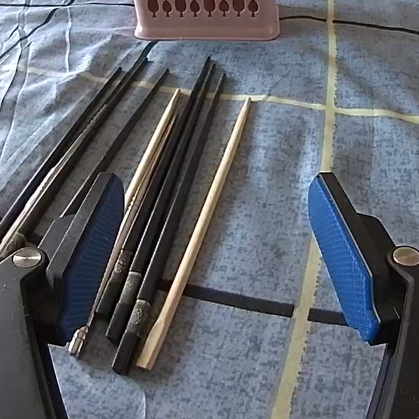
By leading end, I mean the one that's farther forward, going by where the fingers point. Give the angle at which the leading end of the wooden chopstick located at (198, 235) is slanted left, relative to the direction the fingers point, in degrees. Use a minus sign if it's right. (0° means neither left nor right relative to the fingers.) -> -18
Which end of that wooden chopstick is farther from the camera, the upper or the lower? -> upper
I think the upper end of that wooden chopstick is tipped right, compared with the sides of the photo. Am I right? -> yes
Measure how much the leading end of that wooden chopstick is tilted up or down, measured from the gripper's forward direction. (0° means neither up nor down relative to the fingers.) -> 22° up
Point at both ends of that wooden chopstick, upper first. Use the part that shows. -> (249, 98) and (143, 368)
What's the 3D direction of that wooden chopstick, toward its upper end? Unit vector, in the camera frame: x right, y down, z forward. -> x=0.30, y=-0.78, z=0.55
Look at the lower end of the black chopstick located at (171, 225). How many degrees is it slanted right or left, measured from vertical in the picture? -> 19° left
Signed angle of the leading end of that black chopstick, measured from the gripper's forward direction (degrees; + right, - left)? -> 12
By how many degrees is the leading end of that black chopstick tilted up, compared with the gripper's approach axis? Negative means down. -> 20
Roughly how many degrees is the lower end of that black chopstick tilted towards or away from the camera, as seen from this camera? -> 38° towards
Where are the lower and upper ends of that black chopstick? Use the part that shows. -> (119, 374) and (222, 72)
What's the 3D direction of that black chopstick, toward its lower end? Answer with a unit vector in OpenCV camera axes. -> x=-0.21, y=0.79, z=-0.58
